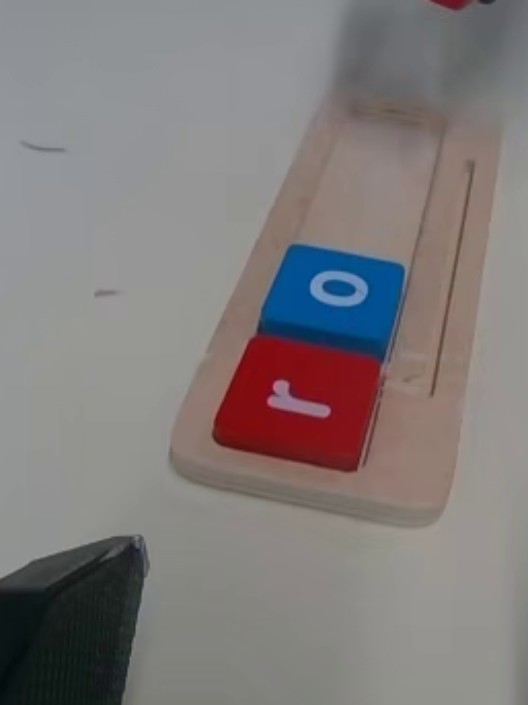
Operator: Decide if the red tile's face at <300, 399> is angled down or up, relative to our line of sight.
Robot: Up.
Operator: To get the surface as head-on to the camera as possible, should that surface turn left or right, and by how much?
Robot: Turn it left by 3°.
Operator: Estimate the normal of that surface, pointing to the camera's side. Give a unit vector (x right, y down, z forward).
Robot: (0.00, -0.74, -0.68)
